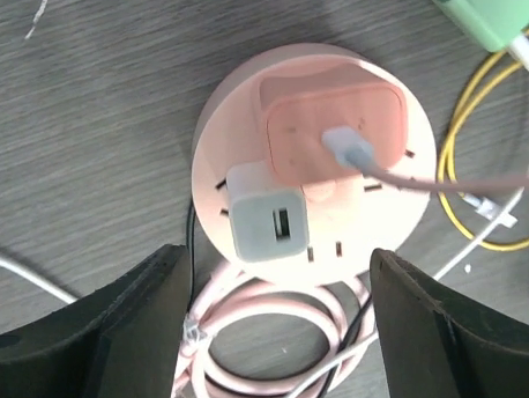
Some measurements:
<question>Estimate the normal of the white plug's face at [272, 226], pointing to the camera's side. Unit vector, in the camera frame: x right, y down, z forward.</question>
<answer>x=0.12, y=0.38, z=-0.92</answer>
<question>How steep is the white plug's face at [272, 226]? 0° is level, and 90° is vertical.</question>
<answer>3 degrees</answer>
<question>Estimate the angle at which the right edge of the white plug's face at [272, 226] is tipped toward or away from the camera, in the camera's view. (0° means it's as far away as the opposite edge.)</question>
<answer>9 degrees away</answer>
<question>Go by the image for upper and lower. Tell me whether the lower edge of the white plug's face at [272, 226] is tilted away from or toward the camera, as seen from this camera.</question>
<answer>Away</answer>
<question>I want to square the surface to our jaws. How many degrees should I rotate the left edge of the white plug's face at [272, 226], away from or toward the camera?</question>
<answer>Turn it 9 degrees away from the camera</answer>
